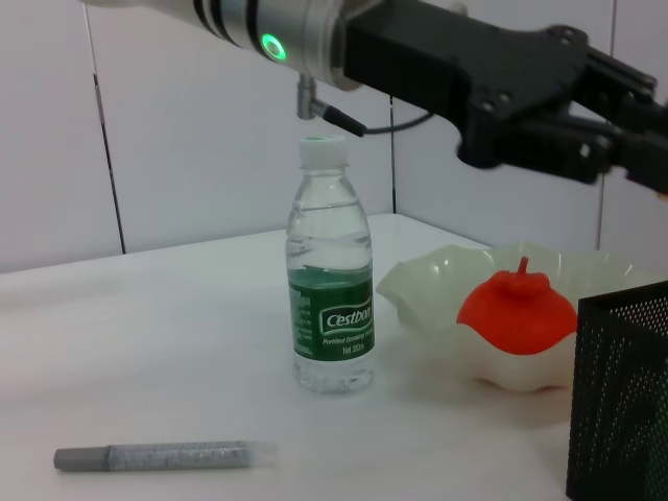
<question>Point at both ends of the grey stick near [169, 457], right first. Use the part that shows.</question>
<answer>[276, 453] and [53, 462]</answer>
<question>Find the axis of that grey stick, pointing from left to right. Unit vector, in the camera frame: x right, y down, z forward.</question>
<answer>x=1.00, y=-0.03, z=-0.01</answer>
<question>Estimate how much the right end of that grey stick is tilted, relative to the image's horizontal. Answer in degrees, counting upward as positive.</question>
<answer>2</answer>
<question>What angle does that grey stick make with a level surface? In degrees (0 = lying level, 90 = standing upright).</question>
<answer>1 deg</answer>
